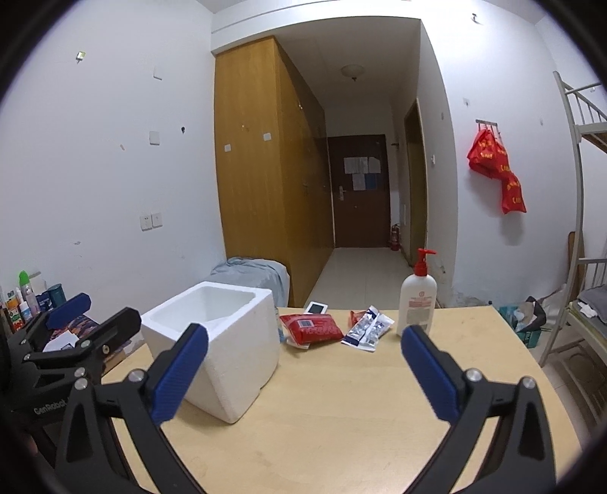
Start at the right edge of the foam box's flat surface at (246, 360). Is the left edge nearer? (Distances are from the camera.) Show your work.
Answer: Normal (right, down, forward): x=0.91, y=0.02, z=-0.40
Result: Yes
